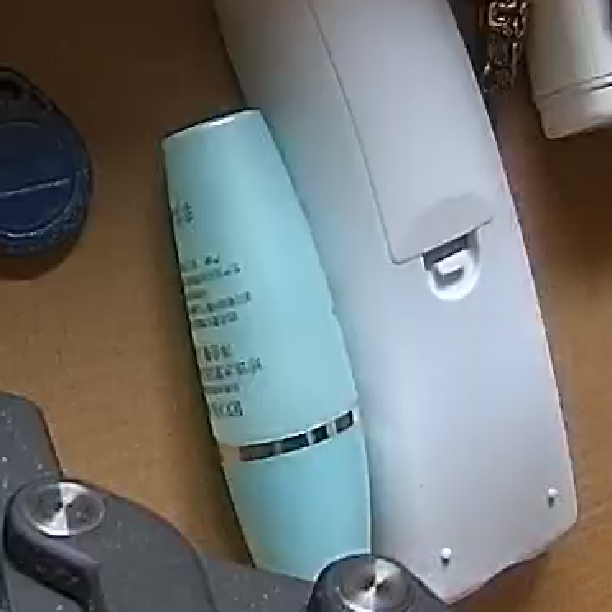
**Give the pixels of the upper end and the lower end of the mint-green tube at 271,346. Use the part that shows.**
209,120 and 320,575

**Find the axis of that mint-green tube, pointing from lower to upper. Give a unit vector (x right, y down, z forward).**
x=-0.27, y=-0.96, z=-0.08

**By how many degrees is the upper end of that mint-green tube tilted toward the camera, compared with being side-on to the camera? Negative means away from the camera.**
6

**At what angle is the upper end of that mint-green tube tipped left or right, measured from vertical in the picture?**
left by 14 degrees

